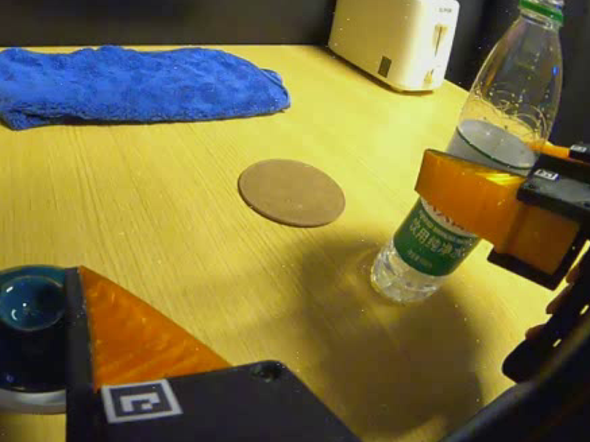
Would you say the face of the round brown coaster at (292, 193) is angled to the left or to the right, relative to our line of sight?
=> Right.
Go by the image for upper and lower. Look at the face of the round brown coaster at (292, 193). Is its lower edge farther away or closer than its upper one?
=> Closer.
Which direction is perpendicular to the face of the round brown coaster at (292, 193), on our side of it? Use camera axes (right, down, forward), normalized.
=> [0.33, -0.71, -0.61]
